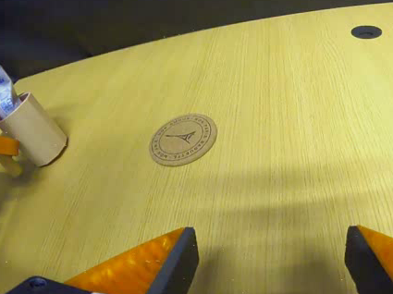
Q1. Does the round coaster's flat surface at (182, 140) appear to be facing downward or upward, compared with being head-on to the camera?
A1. upward

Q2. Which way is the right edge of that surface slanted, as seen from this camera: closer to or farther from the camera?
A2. closer to the camera

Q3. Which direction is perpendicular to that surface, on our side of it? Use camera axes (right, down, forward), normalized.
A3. (-0.37, -0.62, -0.69)

